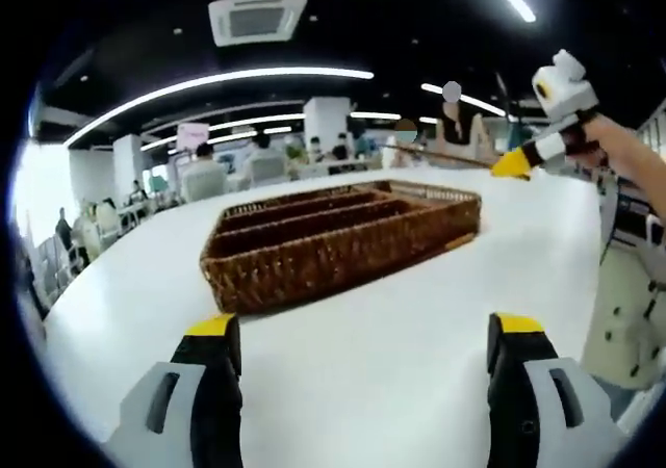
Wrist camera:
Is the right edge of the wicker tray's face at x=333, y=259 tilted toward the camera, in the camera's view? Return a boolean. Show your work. Normal (right, down, forward): x=0.38, y=0.25, z=-0.89
Result: false
